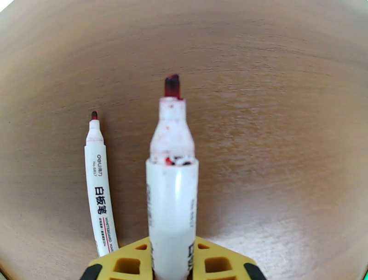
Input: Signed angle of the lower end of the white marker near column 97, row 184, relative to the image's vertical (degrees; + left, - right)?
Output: -5
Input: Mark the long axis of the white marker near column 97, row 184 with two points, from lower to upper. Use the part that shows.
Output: column 108, row 255 and column 95, row 111
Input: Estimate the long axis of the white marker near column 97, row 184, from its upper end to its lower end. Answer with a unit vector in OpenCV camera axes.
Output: [0.11, 0.98, -0.17]
